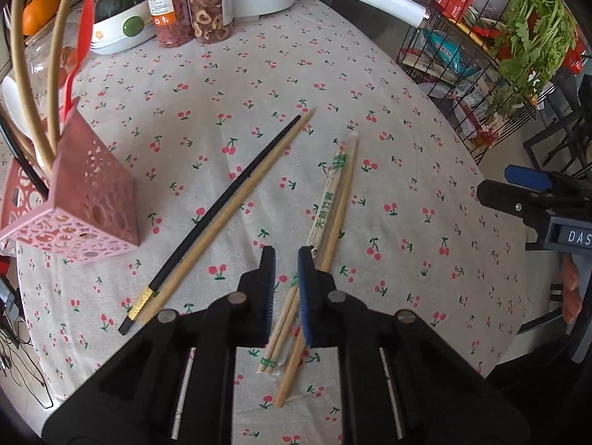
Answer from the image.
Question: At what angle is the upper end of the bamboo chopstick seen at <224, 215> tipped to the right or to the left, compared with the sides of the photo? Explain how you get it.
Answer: Ends: upper <314, 110>; lower <143, 325>
Result: 38° to the right

